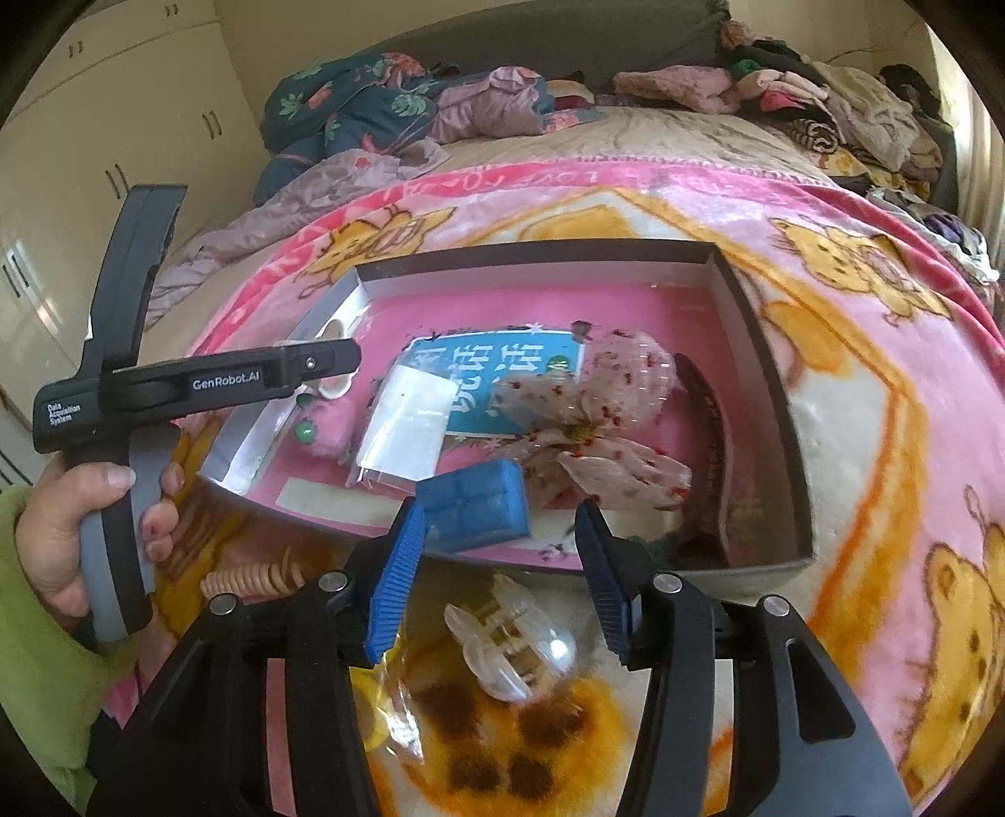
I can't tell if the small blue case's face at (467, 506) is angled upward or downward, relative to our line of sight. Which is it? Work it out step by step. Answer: Normal (right, down, forward): (-0.29, -0.49, -0.82)
Result: up
